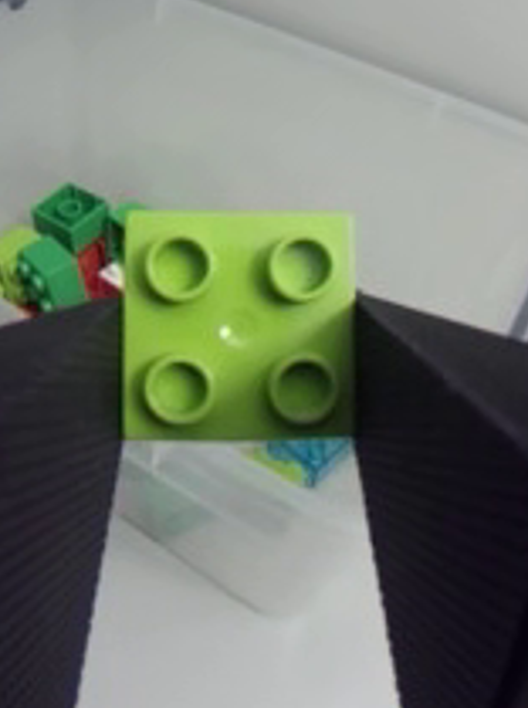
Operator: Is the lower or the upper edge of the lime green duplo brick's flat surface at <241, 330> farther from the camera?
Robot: Lower
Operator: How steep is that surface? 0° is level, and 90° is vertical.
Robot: 46°
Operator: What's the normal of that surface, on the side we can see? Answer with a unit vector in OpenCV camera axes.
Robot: (0.02, 0.18, -0.98)
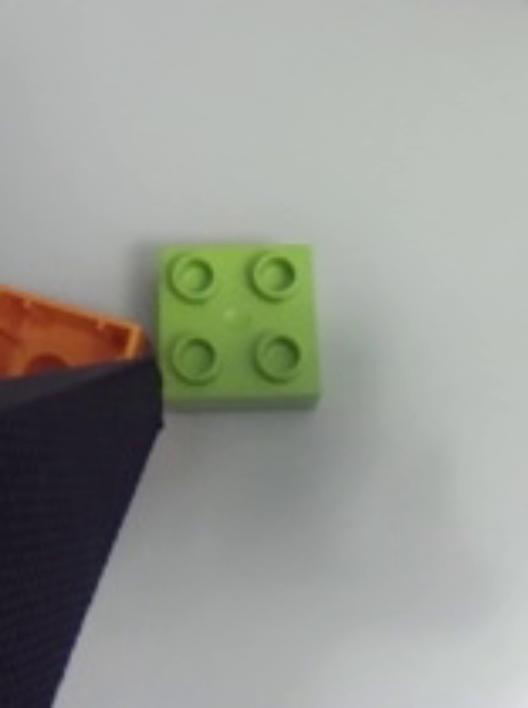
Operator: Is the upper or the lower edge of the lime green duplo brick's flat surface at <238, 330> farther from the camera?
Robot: Upper
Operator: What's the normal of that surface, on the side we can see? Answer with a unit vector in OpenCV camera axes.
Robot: (0.01, -0.19, -0.98)
